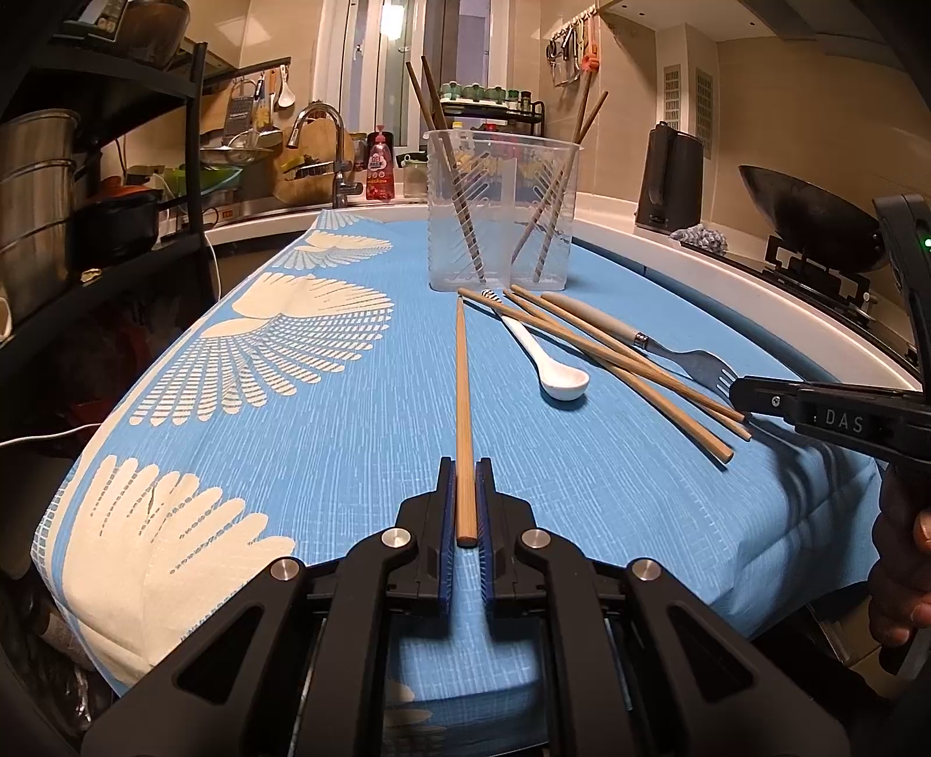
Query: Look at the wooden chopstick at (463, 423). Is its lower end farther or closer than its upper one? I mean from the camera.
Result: closer
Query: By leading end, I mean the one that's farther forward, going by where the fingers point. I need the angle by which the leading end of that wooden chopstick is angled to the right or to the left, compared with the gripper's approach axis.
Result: 1 degree left
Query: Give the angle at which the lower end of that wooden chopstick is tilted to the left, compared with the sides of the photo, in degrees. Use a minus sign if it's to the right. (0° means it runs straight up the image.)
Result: -2
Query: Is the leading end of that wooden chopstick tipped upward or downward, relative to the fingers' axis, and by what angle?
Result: 14 degrees up
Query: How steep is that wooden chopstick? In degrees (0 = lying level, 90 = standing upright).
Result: 2 degrees
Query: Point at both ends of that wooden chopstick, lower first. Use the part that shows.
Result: (467, 548) and (459, 297)
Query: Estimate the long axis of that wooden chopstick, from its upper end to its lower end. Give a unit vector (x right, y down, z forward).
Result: [0.02, 0.49, -0.87]
